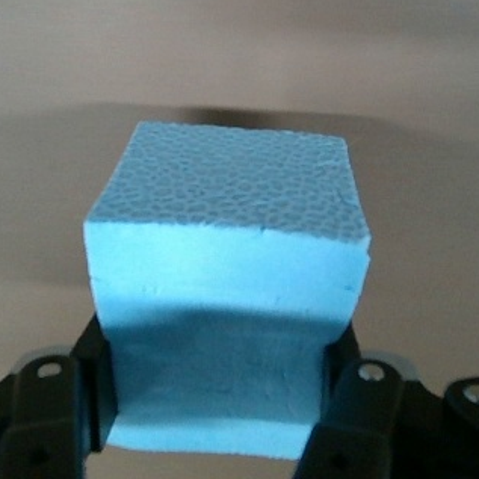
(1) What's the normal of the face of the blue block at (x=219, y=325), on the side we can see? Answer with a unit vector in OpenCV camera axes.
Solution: (-0.05, 0.54, -0.84)
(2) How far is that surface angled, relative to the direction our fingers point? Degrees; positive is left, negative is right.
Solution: 1
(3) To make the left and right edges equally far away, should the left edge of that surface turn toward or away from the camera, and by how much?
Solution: turn it 5° toward the camera
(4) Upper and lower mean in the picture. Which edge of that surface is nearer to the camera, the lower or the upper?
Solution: the upper edge
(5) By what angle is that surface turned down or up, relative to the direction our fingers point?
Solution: 17° down
